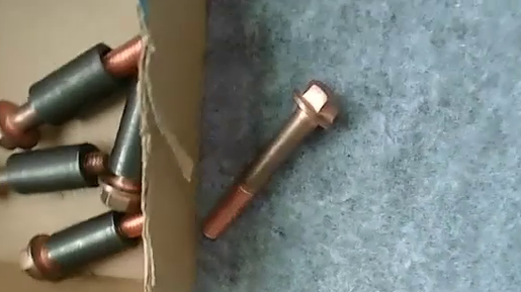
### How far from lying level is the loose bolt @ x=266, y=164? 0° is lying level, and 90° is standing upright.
3 degrees

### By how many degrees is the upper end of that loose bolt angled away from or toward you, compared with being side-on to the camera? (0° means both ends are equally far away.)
18 degrees toward

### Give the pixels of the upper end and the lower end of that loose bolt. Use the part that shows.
x=331, y=90 and x=204, y=236

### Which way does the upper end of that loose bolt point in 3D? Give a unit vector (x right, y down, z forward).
x=0.63, y=-0.73, z=-0.28

